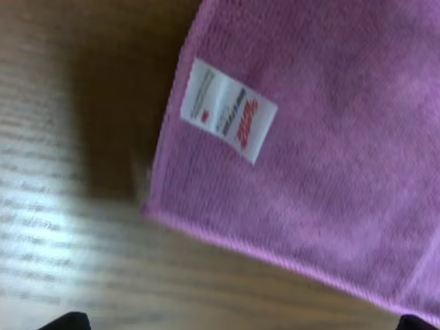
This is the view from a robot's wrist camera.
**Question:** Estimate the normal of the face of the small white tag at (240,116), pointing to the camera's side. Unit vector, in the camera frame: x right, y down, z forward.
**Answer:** [0.09, 0.22, -0.97]

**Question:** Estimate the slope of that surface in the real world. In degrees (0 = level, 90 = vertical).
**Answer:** 7 deg.

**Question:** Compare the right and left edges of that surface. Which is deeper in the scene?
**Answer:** Right.

